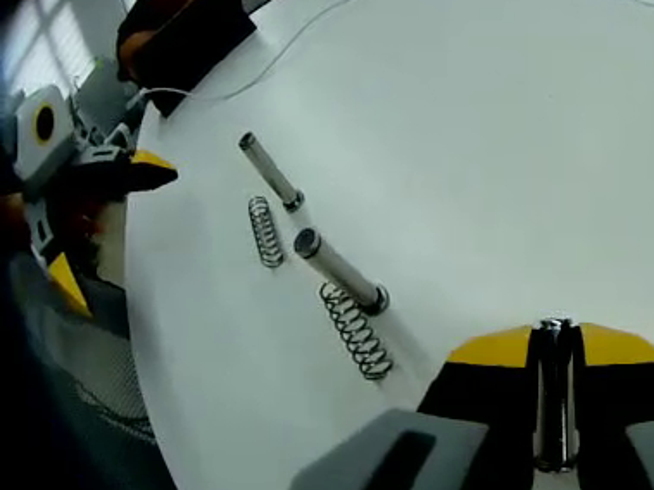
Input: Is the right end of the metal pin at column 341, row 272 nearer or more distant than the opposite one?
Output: more distant
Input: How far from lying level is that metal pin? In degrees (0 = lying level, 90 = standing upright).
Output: 88 deg
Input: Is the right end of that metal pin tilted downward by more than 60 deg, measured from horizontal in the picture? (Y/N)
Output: N
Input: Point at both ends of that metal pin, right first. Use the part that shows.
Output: column 387, row 307 and column 297, row 235
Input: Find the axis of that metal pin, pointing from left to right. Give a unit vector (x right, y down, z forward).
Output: (0.54, 0.46, 0.71)
